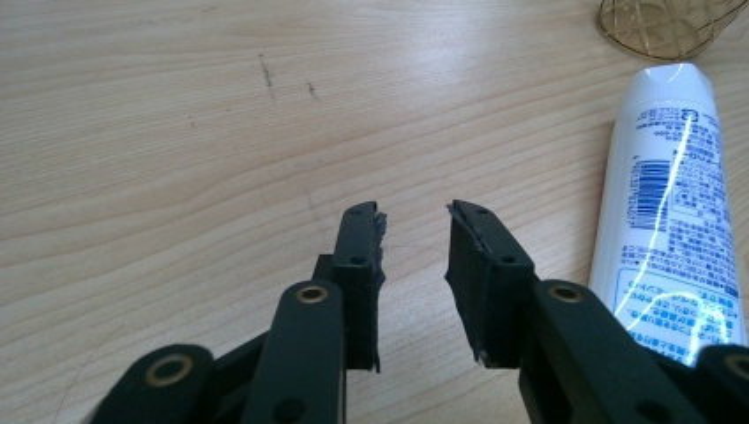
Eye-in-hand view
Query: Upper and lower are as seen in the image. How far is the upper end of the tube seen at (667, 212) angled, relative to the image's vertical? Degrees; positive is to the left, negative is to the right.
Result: 0
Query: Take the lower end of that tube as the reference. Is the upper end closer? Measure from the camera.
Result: No
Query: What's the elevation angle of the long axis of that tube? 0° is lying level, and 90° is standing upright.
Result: 10°
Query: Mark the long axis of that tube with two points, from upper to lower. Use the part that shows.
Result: (667, 64) and (668, 360)
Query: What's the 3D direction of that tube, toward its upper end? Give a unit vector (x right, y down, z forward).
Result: (0.28, -0.89, 0.37)
